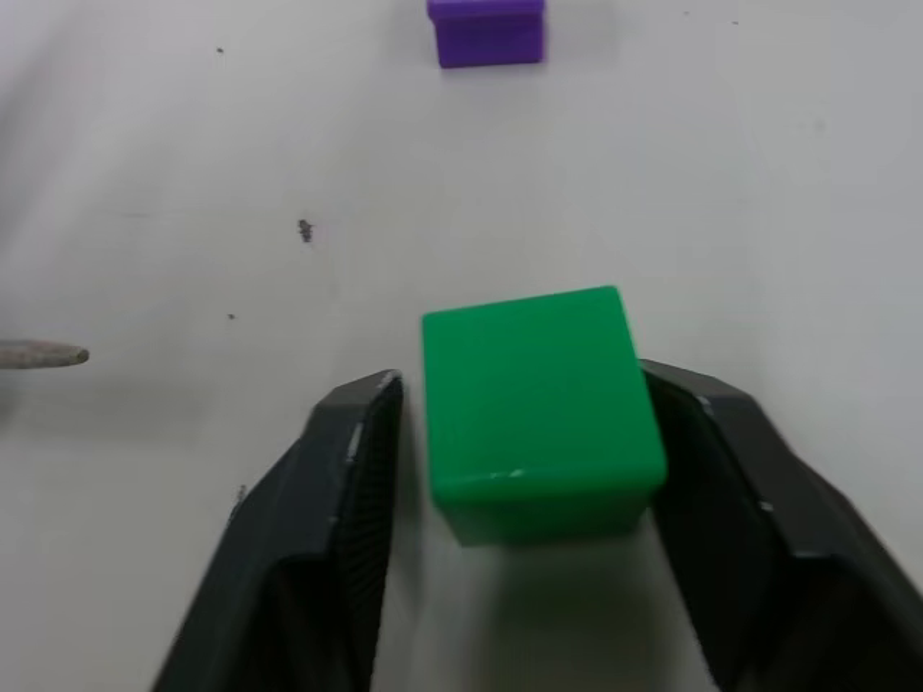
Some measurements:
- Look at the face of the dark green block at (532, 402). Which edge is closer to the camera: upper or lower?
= Lower.
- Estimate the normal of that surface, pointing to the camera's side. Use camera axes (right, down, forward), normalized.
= x=-0.11, y=-0.52, z=-0.85
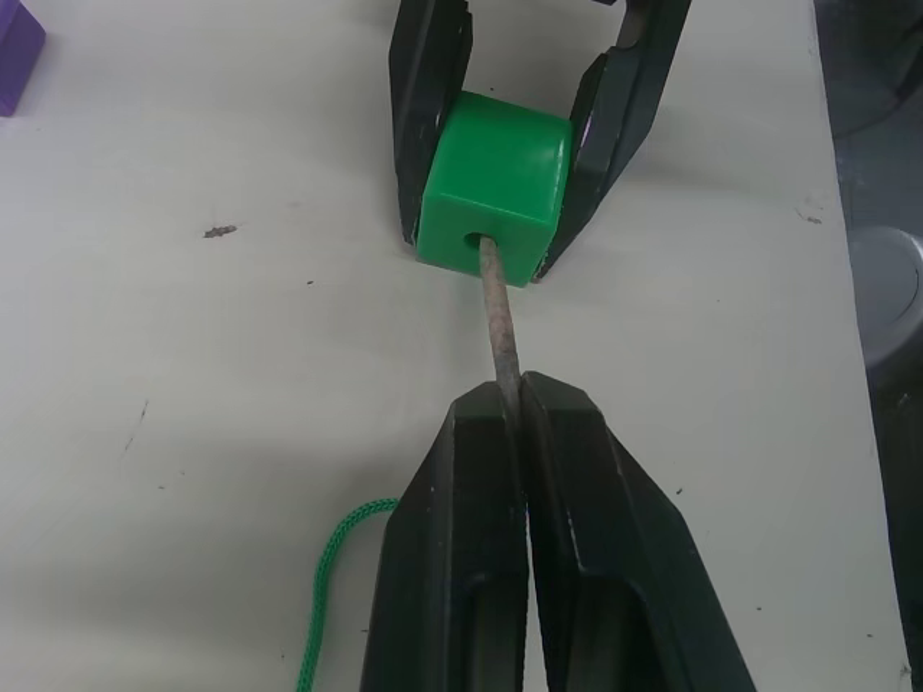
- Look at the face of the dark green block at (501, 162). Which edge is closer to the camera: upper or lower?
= Lower.
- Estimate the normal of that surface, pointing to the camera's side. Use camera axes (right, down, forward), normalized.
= x=0.11, y=-0.31, z=-0.94
